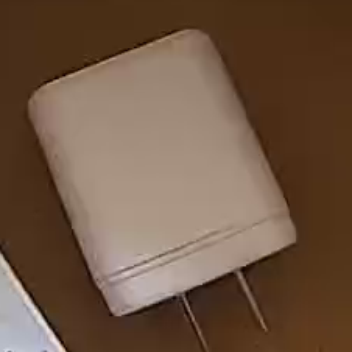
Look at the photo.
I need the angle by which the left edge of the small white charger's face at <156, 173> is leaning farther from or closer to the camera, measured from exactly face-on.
1 deg closer to the camera
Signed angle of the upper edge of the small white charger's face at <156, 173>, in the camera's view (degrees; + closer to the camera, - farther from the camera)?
-5
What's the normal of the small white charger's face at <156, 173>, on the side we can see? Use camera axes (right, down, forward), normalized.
(0.03, -0.09, -1.00)
